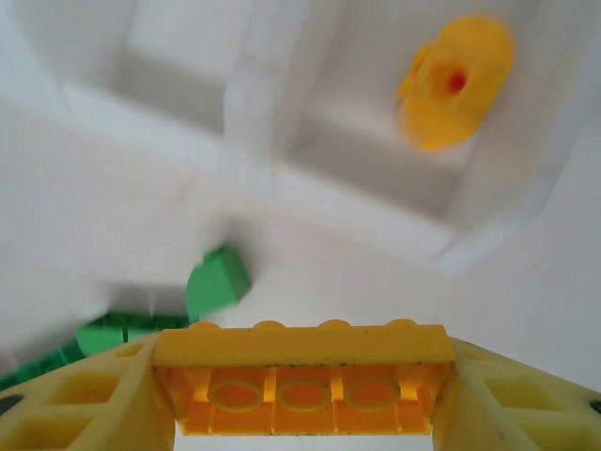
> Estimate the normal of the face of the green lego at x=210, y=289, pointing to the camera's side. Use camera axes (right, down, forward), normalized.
(-0.13, 0.05, -0.99)
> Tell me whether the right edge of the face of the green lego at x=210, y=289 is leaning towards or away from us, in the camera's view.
Towards.
